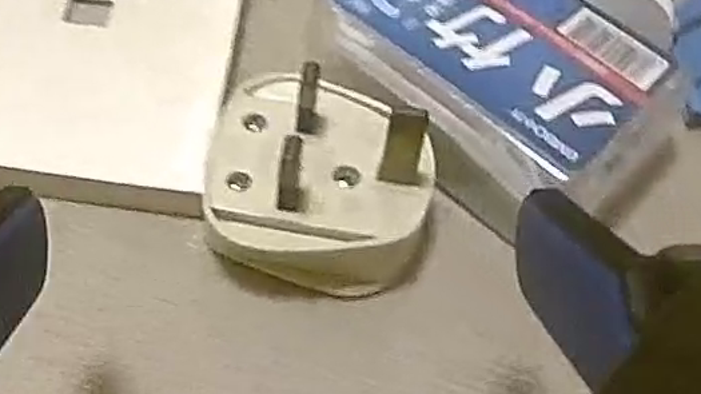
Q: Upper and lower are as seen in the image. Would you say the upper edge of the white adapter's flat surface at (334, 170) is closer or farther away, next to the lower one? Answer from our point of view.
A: Farther away.
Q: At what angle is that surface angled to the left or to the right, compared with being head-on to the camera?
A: 4 deg to the right.
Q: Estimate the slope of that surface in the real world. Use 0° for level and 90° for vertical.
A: 5 deg.
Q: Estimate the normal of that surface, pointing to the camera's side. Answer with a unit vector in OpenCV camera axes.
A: (0.07, -0.51, -0.86)
